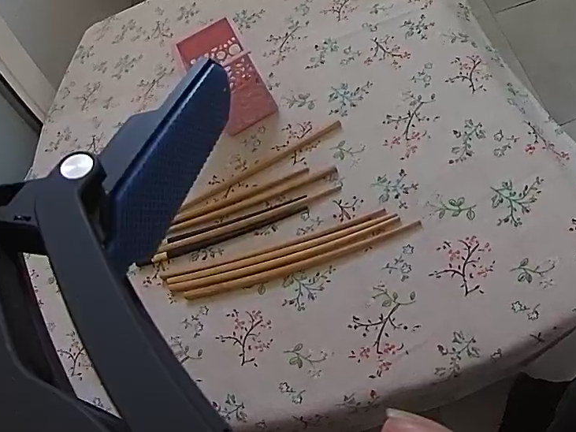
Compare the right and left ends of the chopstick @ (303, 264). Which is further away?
Left.
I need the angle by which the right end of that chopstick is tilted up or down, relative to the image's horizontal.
17 deg up.
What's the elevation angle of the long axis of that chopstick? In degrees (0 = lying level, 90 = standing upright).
0 deg.
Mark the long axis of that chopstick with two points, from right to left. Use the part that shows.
(420, 221) and (183, 294)
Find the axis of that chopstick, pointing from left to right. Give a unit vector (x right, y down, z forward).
(0.91, -0.34, -0.21)
